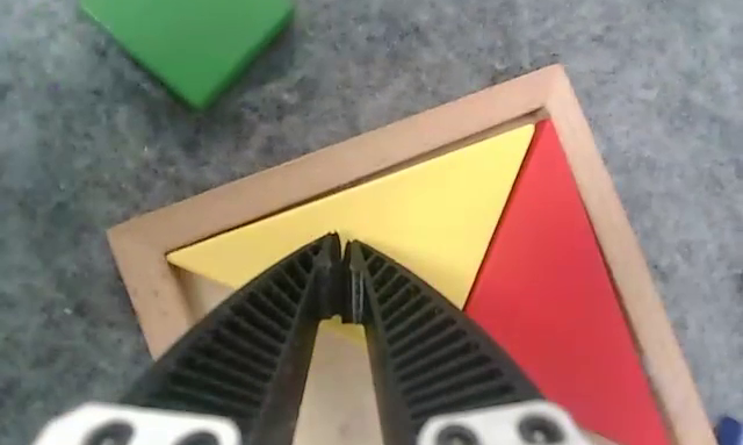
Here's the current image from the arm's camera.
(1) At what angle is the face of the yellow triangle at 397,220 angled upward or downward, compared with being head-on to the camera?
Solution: 0°
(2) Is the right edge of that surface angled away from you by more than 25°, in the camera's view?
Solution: no
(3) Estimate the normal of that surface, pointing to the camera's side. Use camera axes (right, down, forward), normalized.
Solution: x=0.21, y=0.00, z=-0.98
